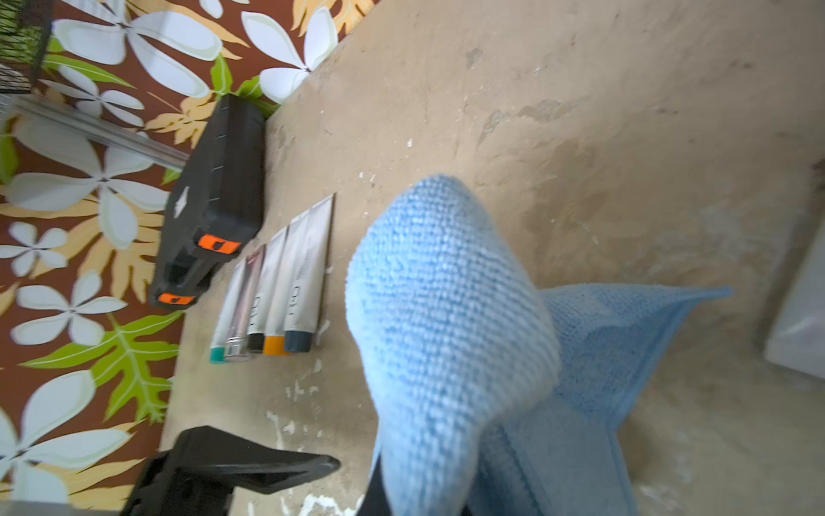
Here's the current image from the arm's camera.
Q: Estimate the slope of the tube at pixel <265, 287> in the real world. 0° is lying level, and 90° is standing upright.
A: 10°
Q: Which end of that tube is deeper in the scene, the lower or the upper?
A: Upper
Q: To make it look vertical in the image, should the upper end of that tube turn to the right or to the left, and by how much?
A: Turn it 14° left
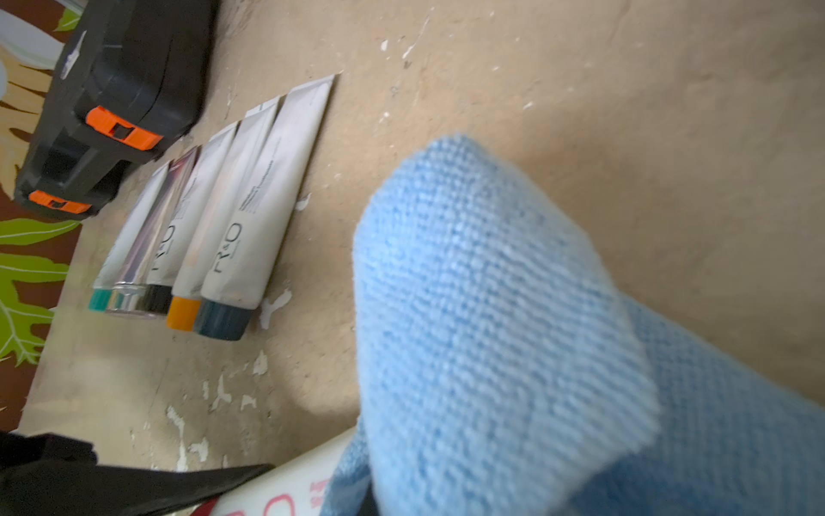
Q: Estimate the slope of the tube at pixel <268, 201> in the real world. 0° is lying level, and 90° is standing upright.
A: 7°
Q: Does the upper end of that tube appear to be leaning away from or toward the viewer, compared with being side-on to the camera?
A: Away
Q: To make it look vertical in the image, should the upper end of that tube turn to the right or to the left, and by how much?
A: Turn it 21° left
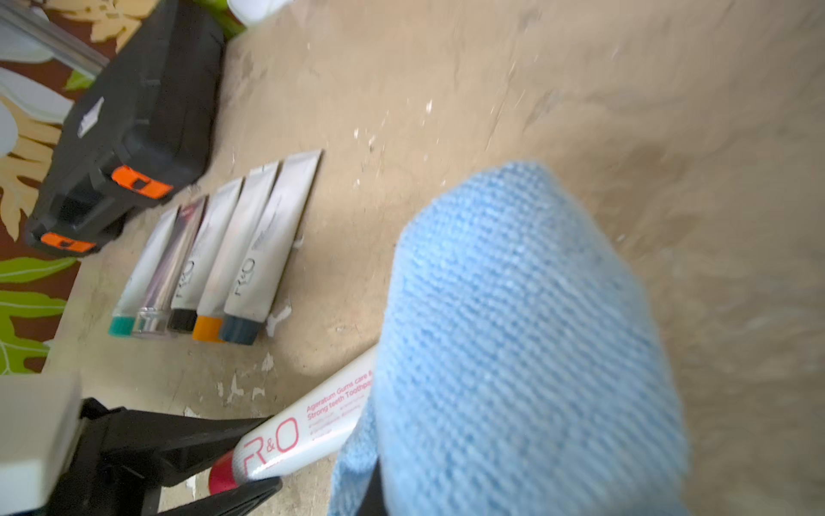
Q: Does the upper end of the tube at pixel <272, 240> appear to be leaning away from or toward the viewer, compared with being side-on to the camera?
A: Away
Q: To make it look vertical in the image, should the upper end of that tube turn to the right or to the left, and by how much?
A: Turn it 21° left
